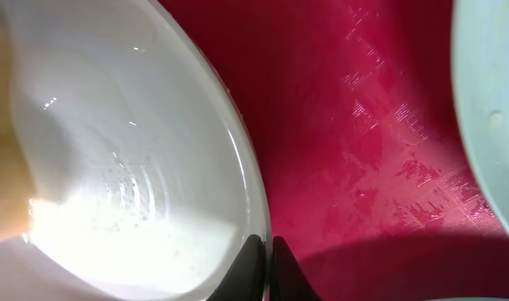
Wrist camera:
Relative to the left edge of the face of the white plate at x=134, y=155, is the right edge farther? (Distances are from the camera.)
no
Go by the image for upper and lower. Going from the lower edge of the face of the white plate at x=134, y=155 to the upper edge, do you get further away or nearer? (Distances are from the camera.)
nearer
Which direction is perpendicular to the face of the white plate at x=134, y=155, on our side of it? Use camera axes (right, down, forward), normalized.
x=-0.26, y=0.34, z=-0.90
